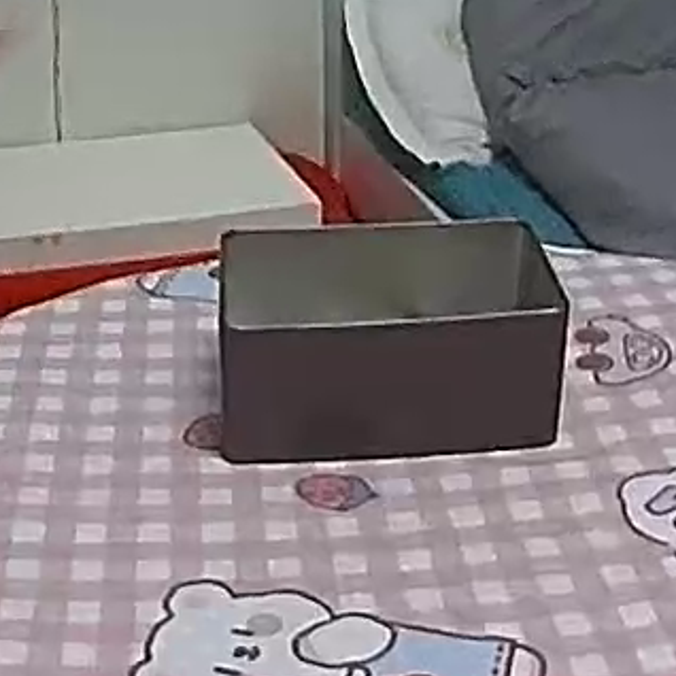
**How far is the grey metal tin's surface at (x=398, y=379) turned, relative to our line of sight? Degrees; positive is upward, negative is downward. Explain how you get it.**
Normal (right, down, forward): (0.07, 0.49, -0.87)
Result: -31

